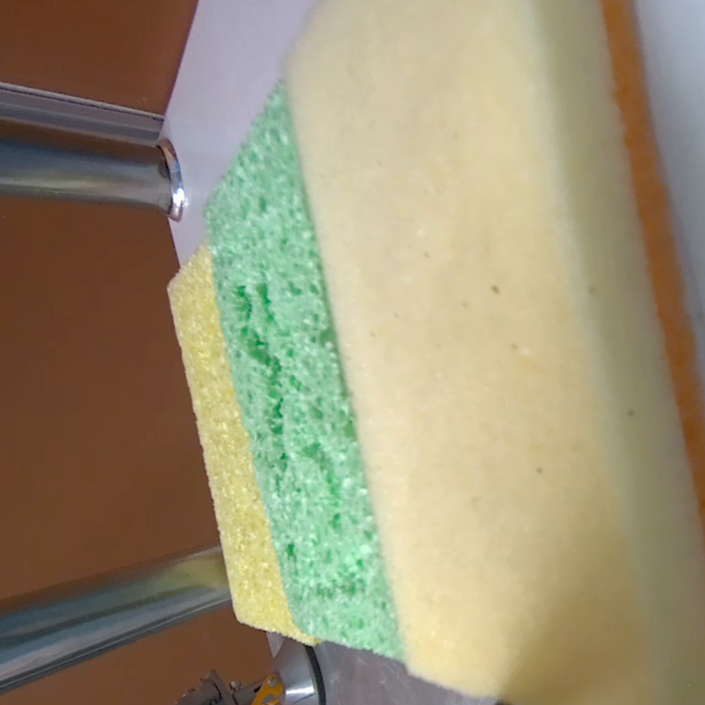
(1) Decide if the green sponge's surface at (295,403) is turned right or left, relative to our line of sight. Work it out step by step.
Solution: Normal (right, down, forward): x=-0.92, y=0.10, z=-0.38
Result: left
